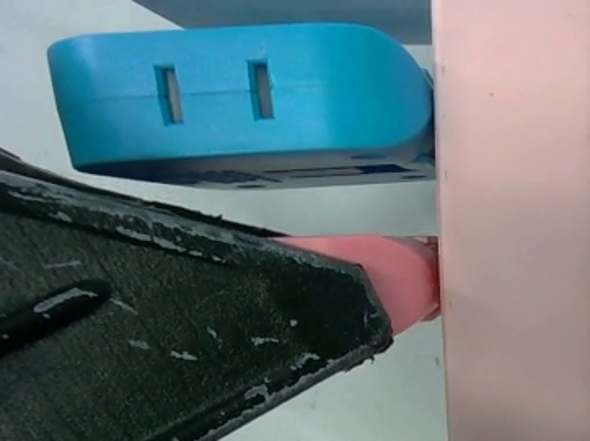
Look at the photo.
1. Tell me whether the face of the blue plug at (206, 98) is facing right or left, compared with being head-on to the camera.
Left
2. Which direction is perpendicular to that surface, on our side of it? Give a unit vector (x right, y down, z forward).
[-0.34, 0.03, -0.94]
